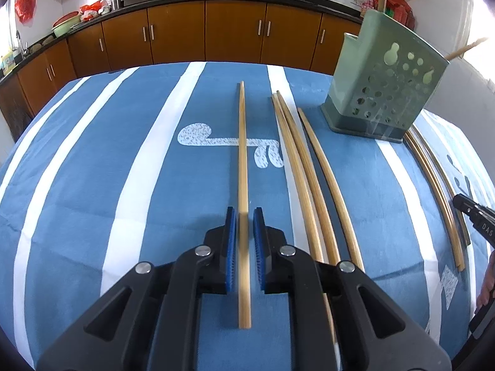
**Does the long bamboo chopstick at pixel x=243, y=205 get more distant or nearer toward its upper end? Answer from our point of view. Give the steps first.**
Ends: upper x=242, y=81; lower x=244, y=328
Axis, lower to upper (right, down, forward): x=-0.02, y=-0.84, z=0.55
Result: more distant

